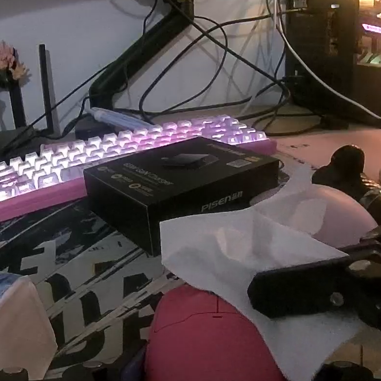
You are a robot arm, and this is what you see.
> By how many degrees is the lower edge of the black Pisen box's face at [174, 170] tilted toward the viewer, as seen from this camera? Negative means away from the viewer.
69
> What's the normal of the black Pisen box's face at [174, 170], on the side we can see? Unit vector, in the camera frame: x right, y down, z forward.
(-0.04, -0.91, -0.41)
